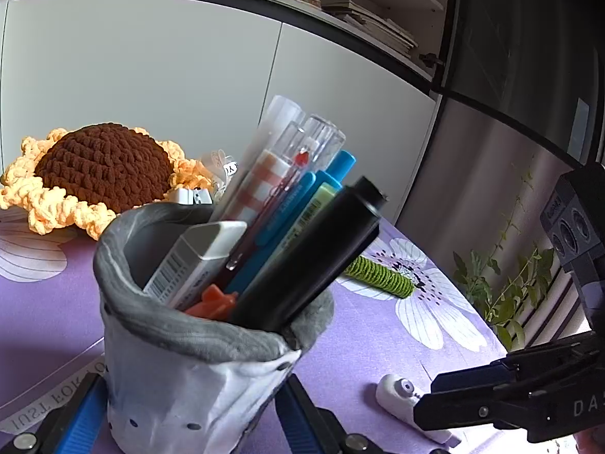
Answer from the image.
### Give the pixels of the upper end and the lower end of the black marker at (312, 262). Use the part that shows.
(377, 189) and (243, 334)

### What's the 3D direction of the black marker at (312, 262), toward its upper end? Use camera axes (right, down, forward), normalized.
(0.66, -0.75, -0.10)

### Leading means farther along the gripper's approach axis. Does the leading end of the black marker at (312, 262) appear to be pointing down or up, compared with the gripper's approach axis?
down

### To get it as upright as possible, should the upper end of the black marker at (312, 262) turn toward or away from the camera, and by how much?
turn it 17 degrees toward the camera

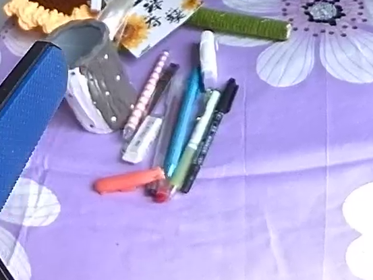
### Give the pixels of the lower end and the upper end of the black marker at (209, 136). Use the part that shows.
(183, 192) and (234, 79)

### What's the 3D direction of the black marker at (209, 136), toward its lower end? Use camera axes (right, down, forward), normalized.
(-0.38, 0.79, -0.48)

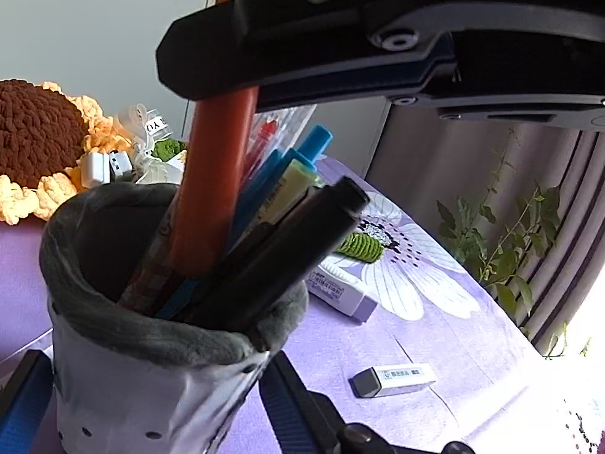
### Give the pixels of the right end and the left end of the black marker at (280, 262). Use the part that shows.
(357, 184) and (198, 337)

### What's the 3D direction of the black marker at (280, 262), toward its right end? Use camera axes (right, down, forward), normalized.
(0.71, -0.70, -0.07)

